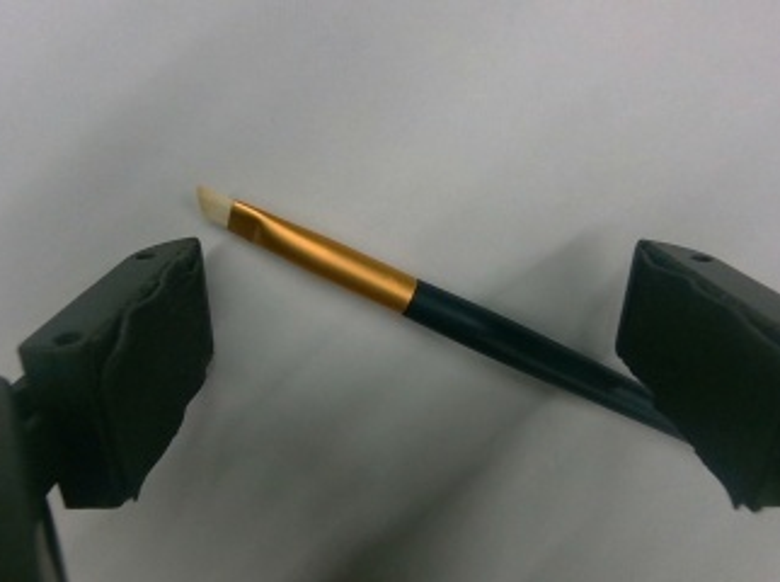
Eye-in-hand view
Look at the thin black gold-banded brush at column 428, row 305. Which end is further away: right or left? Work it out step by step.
Ends: left column 195, row 198; right column 682, row 423
Axis, right to left (right, down, forward): x=-0.90, y=-0.41, z=-0.16
Result: Right.

